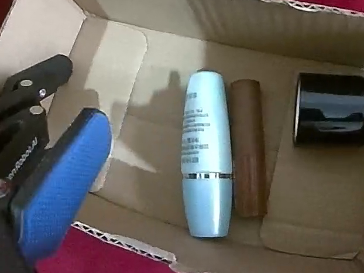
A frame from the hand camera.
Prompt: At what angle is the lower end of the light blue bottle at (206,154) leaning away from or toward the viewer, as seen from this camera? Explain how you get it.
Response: Ends: lower (208,238); upper (205,70)
Axis, upper to lower (right, down, forward): x=-0.02, y=0.99, z=-0.12
Result: 4° toward

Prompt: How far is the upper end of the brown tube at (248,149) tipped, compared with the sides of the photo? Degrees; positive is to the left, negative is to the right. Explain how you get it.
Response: Ends: upper (242,79); lower (253,219)
Result: 4

